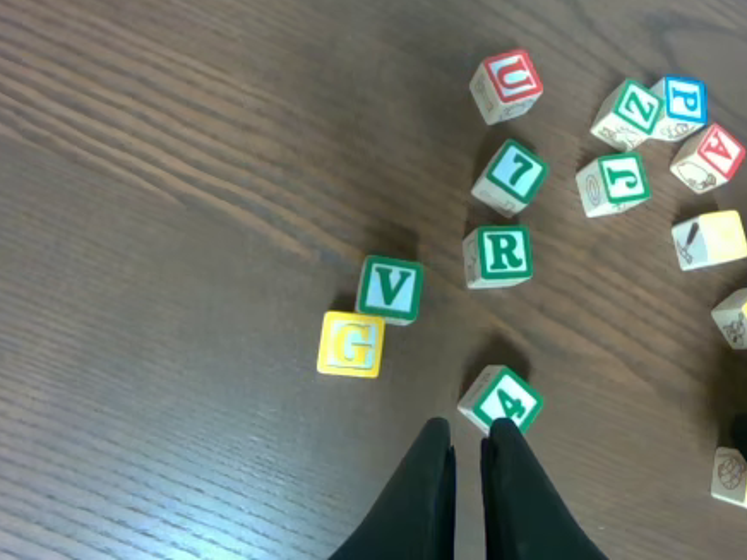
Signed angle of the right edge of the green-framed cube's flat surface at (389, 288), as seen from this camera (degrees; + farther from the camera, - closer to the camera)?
6
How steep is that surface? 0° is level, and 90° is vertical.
1 degree
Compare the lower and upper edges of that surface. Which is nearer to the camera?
lower
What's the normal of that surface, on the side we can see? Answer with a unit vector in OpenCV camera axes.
[0.08, -0.15, -0.99]
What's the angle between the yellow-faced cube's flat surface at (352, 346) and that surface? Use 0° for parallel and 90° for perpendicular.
2 degrees
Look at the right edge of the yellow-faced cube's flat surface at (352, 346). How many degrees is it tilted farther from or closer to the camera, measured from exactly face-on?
farther by 3 degrees
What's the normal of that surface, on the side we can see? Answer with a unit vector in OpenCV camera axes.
[0.09, -0.13, -0.99]
